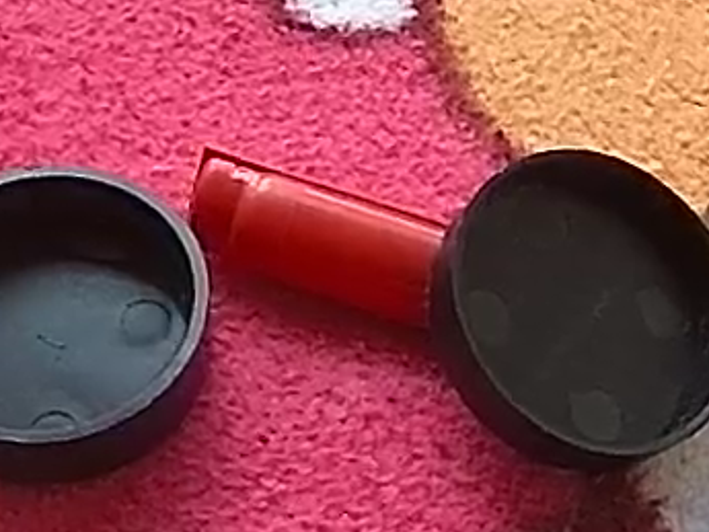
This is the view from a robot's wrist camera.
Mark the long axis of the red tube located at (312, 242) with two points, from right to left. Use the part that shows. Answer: (441, 289) and (184, 194)
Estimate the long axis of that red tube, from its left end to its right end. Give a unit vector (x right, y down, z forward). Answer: [0.93, 0.35, -0.11]
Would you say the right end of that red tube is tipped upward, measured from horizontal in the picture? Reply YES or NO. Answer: NO
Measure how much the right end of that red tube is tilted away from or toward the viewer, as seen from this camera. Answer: Toward by 8°.
